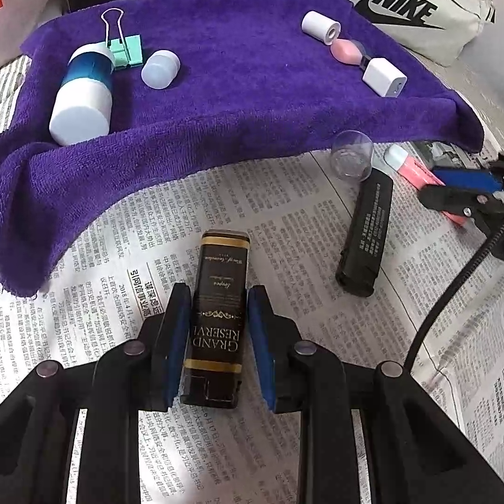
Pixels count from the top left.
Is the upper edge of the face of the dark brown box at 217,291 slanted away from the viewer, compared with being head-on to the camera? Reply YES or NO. YES
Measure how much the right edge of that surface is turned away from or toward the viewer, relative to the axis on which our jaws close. 1 degree toward.
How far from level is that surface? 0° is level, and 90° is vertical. 4 degrees.
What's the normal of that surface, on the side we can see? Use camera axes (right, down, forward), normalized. (0.09, -0.37, -0.92)
